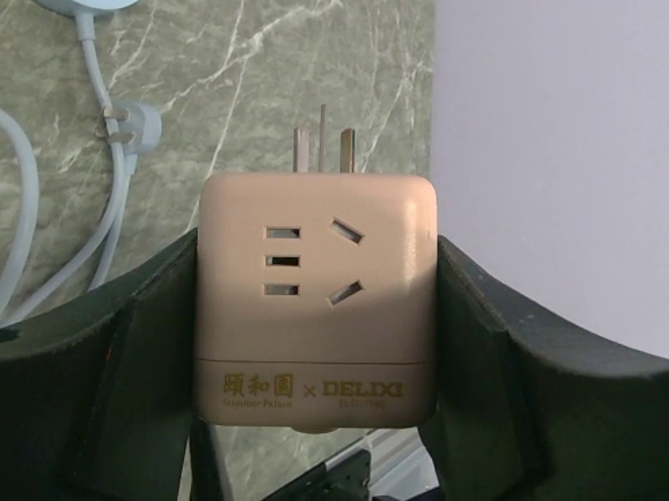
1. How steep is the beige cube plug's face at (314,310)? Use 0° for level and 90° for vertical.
53 deg
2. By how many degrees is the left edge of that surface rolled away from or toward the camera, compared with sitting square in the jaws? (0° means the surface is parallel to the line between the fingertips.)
2 deg toward the camera
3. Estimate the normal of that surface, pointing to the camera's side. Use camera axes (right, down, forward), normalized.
[0.02, 0.01, -1.00]
